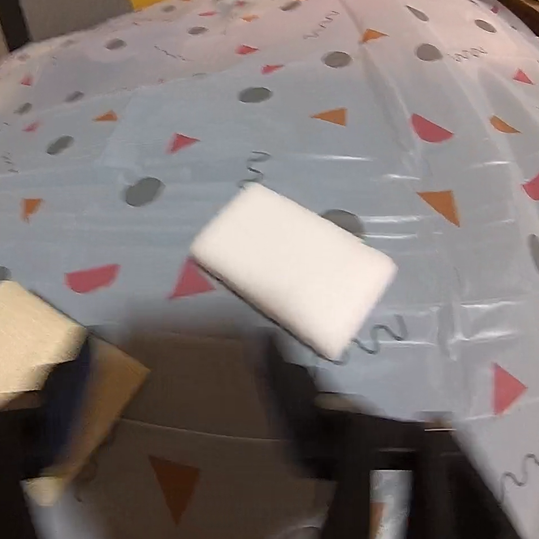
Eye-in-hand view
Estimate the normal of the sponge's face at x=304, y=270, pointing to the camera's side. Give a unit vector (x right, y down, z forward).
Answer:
(-0.11, -0.36, -0.93)
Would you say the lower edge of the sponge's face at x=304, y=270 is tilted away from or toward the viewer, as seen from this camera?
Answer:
Toward
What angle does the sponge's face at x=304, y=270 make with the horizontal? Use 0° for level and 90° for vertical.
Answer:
11°
